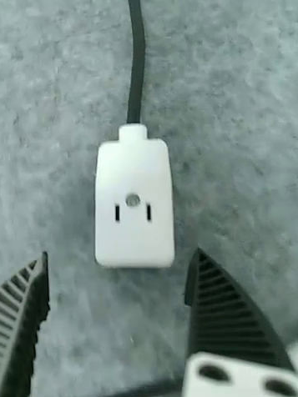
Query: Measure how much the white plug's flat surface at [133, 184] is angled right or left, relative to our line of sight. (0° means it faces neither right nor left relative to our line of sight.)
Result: Left by 3 degrees.
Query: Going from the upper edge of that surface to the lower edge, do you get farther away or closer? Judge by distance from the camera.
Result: Closer.
